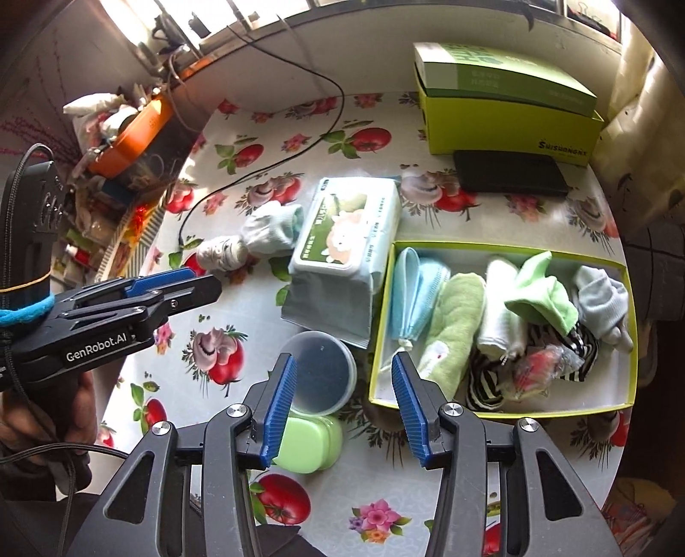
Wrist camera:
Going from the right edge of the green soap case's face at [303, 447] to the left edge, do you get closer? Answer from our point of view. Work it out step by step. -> Normal (right, down, forward): [-0.24, -0.41, -0.88]
Result: No.
